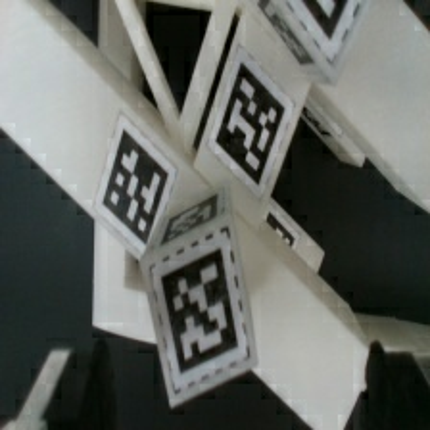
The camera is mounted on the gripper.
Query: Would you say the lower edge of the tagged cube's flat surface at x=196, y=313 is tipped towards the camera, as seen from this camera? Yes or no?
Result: no
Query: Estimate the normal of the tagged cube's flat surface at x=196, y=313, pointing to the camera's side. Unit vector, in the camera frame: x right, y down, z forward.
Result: x=-0.04, y=0.26, z=-0.97
